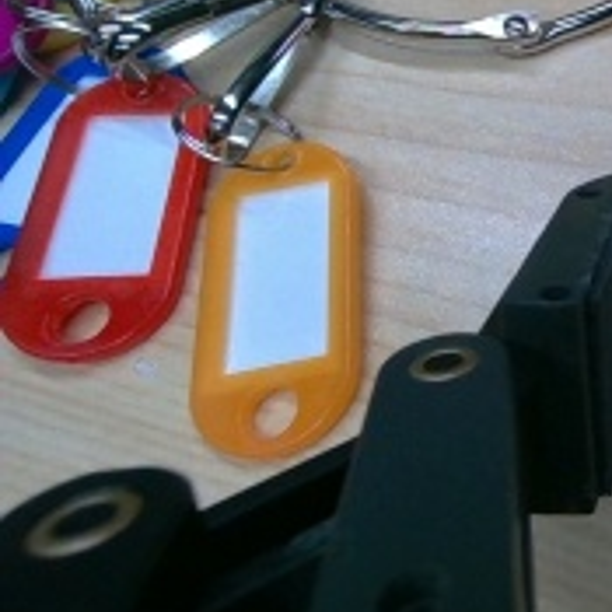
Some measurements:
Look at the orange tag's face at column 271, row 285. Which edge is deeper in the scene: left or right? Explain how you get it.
Normal (right, down, forward): x=-0.43, y=-0.37, z=-0.82
Result: Left
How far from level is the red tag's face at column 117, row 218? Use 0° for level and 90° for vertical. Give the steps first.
Normal (right, down, forward): x=-0.40, y=-0.34, z=-0.85
Up: x=-0.43, y=-0.37, z=-0.82
Result: 3 degrees
